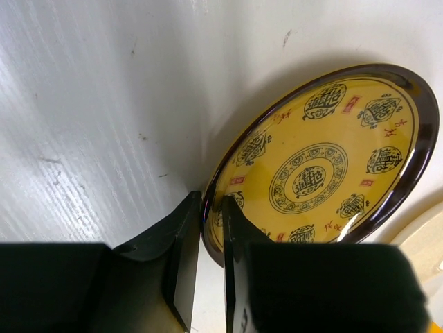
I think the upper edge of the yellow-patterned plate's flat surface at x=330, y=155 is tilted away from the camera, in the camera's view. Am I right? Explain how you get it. Normal (right, down, forward): [0.26, 0.57, -0.78]
Result: No
